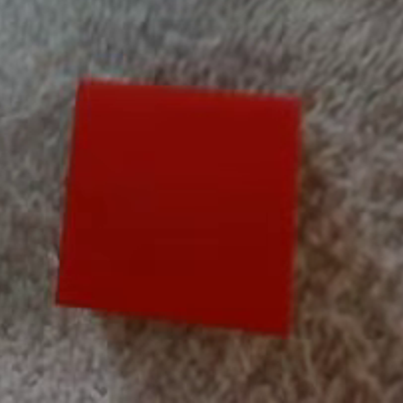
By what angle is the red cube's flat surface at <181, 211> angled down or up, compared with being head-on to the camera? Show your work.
Normal (right, down, forward): [-0.06, -0.01, -1.00]
Result: 0 deg.

